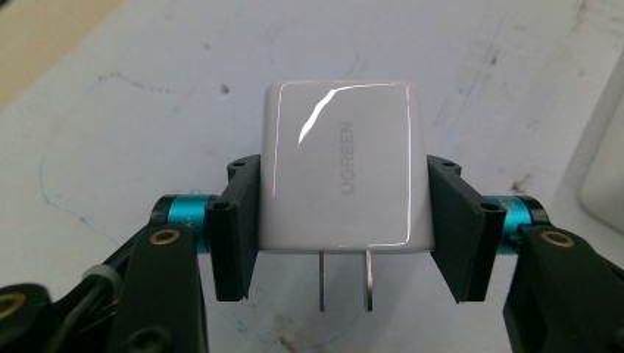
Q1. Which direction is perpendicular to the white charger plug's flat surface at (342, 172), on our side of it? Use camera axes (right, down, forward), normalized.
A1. [-0.05, -0.21, -0.98]

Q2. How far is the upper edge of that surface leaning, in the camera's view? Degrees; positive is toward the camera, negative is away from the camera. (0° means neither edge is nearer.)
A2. -13

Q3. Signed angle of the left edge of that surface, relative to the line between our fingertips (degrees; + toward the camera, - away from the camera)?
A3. -3

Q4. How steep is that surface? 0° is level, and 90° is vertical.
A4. 9°

